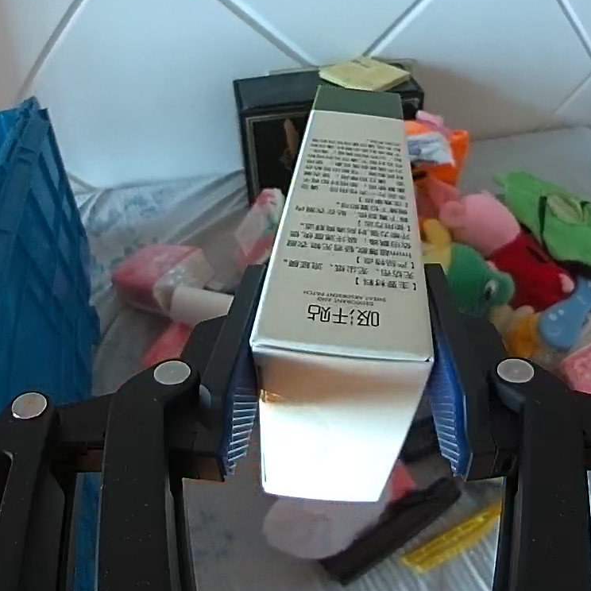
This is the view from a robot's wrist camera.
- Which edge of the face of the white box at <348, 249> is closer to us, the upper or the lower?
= lower
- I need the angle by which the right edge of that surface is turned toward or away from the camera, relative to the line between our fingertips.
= away by 4°
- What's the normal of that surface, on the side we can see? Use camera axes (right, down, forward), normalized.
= (0.02, -0.69, -0.72)
